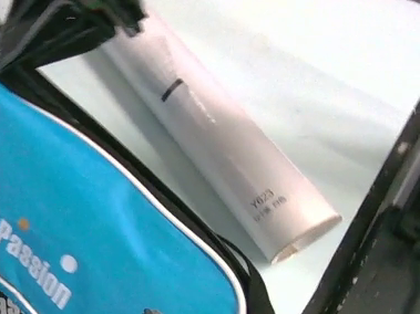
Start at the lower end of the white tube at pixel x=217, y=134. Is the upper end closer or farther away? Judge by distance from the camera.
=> farther away
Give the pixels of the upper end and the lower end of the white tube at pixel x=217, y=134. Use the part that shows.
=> x=123, y=24 and x=309, y=244
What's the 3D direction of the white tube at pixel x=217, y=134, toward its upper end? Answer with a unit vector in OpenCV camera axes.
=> [-0.57, -0.71, 0.41]
